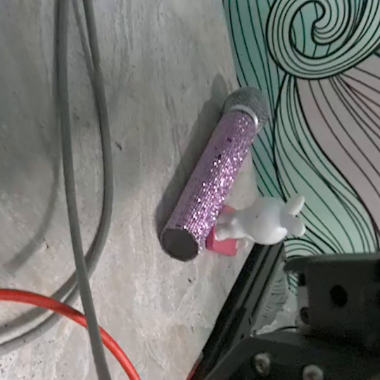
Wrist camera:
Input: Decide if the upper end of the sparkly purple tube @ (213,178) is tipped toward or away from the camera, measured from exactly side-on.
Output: Away from the camera
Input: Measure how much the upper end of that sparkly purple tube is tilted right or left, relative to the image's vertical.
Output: Right by 26°
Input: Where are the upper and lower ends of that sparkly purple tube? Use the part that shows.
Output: (256,89) and (175,258)
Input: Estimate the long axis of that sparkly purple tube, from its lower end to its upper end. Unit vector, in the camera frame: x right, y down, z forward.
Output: x=0.32, y=-0.59, z=0.74
